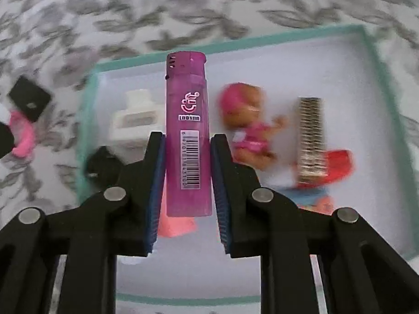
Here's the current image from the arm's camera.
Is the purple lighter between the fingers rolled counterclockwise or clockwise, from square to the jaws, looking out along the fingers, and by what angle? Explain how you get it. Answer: Ends: upper 187,50; lower 189,216
Axis, lower to upper (right, down, forward): x=-0.03, y=-1.00, z=0.07
Fingers: x=-0.08, y=-0.55, z=0.83
Result: 1 degree counterclockwise
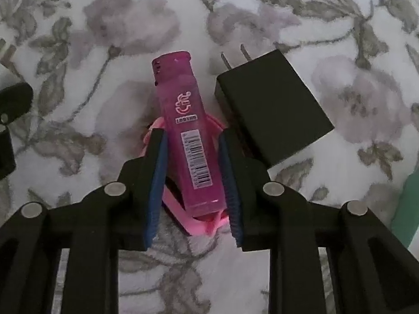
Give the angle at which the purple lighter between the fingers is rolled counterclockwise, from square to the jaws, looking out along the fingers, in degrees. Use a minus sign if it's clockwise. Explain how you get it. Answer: Ends: upper 171,52; lower 204,215
Axis, lower to upper (right, down, forward): x=-0.21, y=-0.97, z=0.07
Fingers: x=-0.07, y=-0.56, z=0.83
Result: 15
